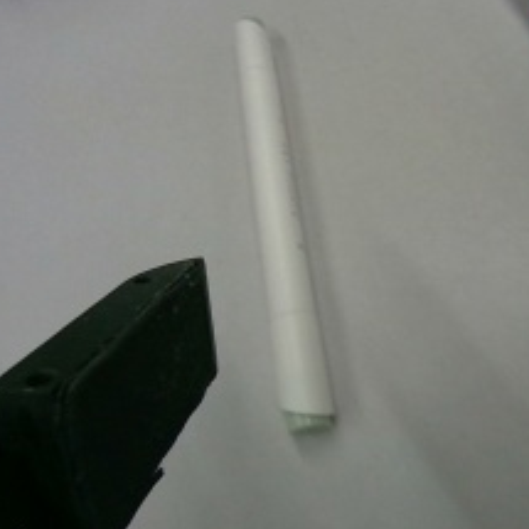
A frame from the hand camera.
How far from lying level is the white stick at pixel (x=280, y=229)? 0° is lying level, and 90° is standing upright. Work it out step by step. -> Ends: lower (x=311, y=431); upper (x=249, y=20)
Axis, upper to lower (right, down, forward): x=0.11, y=0.86, z=-0.49
Up: x=-0.33, y=-0.44, z=-0.84
Result: 0 deg
